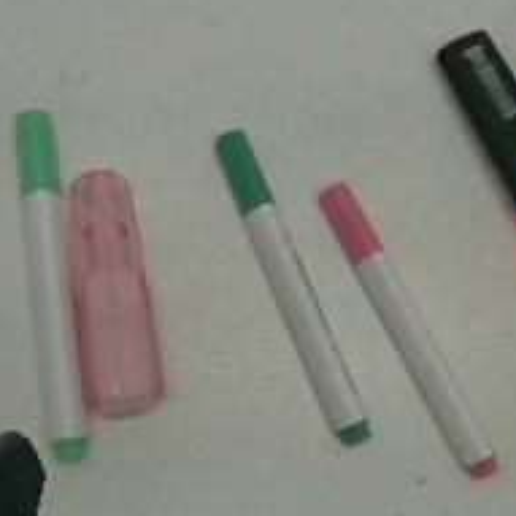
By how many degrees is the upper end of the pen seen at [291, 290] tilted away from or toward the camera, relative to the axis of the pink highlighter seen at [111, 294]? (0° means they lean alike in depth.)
Toward the camera by 6 degrees.
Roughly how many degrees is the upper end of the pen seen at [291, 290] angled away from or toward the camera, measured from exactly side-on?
Away from the camera by 8 degrees.
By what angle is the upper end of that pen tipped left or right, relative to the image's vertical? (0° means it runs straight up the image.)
Left by 23 degrees.
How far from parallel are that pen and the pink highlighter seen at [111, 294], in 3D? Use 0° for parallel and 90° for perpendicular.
15 degrees.
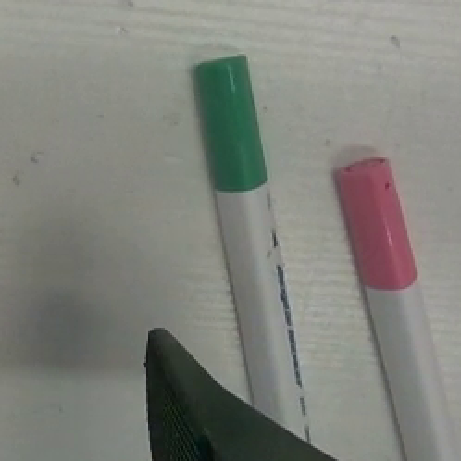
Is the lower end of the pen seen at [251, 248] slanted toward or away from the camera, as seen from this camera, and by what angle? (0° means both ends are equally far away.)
Away from the camera by 15 degrees.
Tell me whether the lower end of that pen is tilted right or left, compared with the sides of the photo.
Right.
